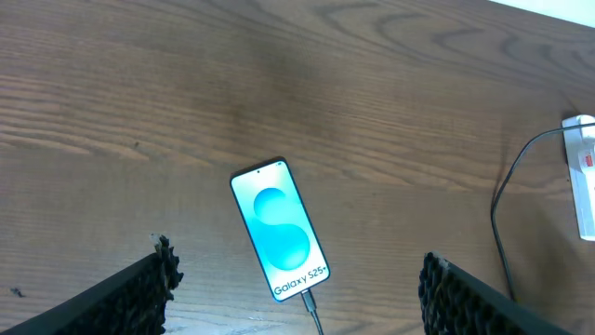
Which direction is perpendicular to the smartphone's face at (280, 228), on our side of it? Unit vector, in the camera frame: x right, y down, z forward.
(0.19, -0.17, -0.97)
